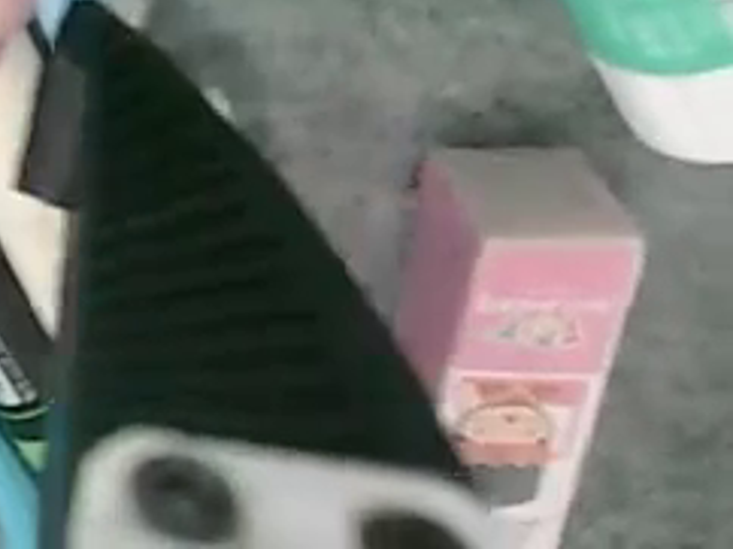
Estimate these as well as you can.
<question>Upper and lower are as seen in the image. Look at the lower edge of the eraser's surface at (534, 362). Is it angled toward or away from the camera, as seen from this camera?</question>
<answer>Away</answer>
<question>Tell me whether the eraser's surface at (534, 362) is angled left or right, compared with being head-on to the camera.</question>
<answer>Right</answer>
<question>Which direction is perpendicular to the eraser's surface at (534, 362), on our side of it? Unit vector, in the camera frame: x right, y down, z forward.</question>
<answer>[0.28, 0.59, -0.76]</answer>
